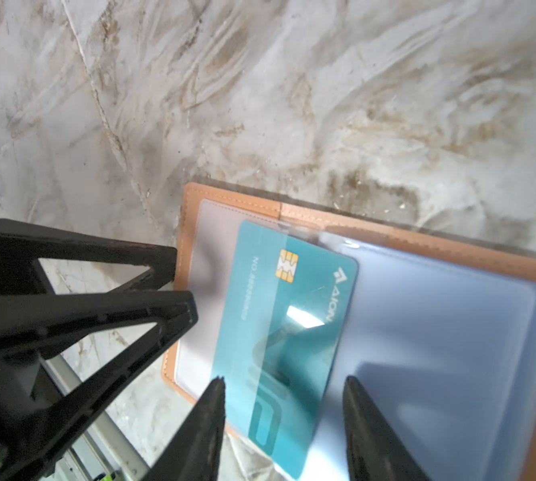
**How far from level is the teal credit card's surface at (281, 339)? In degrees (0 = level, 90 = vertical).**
2°

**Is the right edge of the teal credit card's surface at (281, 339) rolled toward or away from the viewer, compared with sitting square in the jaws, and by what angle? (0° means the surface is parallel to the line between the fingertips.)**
32° toward

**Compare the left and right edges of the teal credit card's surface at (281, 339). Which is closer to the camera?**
right

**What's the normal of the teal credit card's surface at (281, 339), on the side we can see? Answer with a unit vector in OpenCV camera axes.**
(-0.58, 0.01, -0.81)

